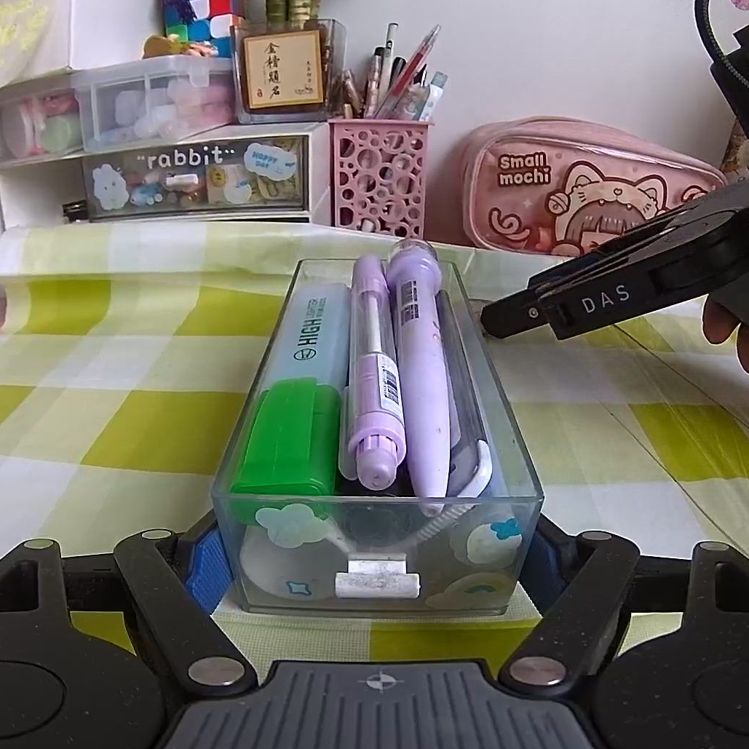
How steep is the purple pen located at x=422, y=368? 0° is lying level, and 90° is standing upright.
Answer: 7 degrees
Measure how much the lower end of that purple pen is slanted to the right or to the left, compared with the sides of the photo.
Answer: right by 5 degrees
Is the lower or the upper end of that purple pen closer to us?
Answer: lower
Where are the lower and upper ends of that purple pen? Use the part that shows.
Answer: x=433, y=497 and x=409, y=238
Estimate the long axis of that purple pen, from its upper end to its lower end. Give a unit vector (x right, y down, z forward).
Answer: (-0.01, 0.60, -0.80)
